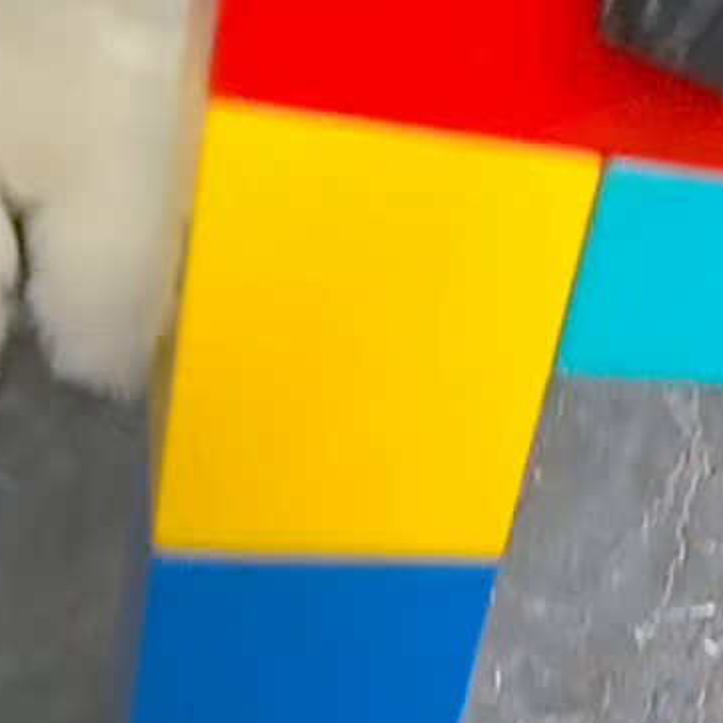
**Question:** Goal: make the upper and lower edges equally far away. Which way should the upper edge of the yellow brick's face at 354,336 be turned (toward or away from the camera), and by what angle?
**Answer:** turn it 28 deg away from the camera

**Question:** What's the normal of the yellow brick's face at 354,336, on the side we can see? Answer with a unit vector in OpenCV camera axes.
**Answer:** [0.11, 0.49, -0.87]

